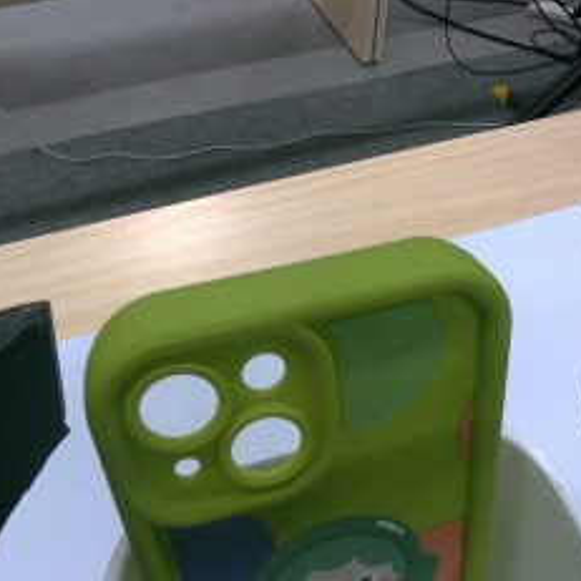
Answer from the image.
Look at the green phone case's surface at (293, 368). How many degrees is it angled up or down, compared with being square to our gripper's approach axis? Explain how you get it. Normal (right, down, forward): x=0.28, y=0.43, z=-0.86
Fingers: x=-0.01, y=-0.34, z=0.94
Result: down by 7 degrees
